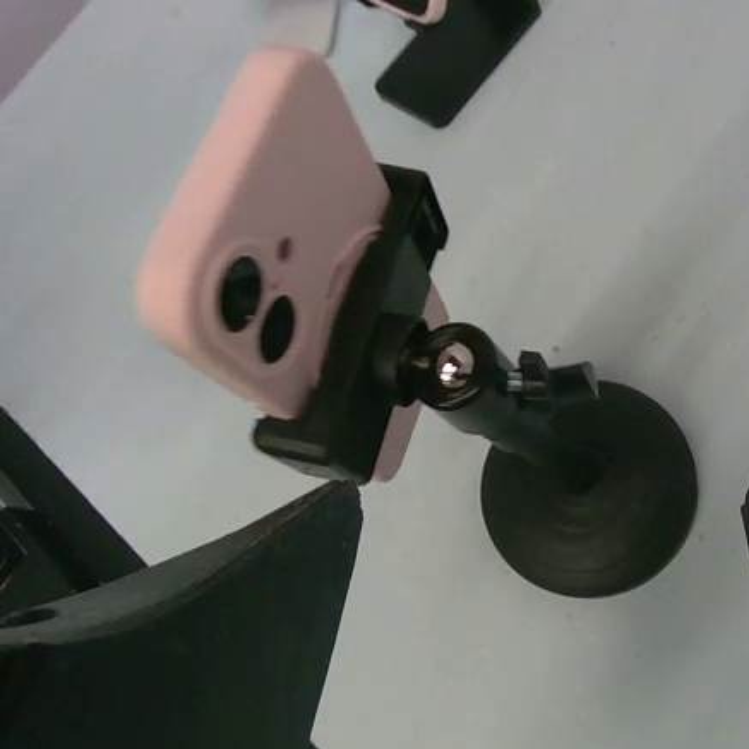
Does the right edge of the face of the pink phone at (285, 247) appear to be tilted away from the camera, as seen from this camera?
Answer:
Yes
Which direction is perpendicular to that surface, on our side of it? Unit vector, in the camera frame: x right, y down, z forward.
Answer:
[0.87, 0.18, -0.46]
